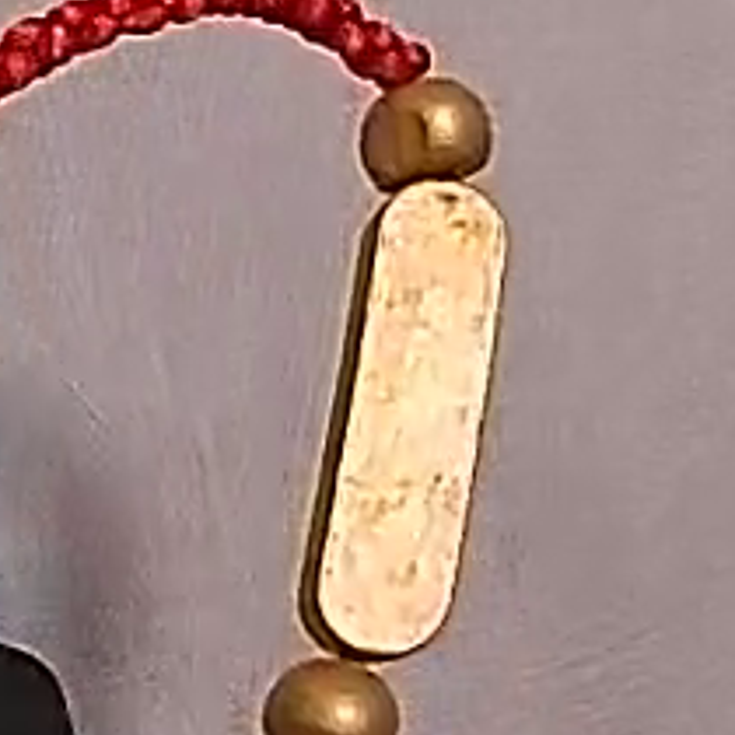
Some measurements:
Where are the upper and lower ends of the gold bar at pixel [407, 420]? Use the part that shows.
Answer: [440, 180] and [367, 659]
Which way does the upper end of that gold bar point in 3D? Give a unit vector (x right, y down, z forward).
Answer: [0.14, -0.96, 0.23]
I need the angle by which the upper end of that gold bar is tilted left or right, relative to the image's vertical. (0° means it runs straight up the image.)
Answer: 9 degrees right.
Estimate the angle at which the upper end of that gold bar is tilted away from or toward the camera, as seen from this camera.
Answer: 12 degrees away from the camera.
